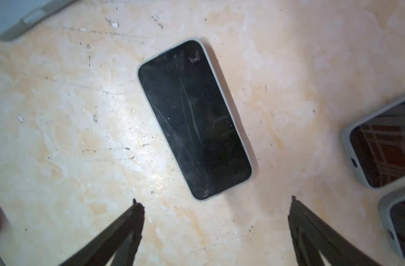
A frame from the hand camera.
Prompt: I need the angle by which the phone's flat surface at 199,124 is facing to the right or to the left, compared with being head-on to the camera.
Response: 8° to the left

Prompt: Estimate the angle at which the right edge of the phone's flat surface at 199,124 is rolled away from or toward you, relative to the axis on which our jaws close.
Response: 2° toward me

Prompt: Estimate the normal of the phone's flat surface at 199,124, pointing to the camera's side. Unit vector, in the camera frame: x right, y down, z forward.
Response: [-0.11, 0.12, -0.99]

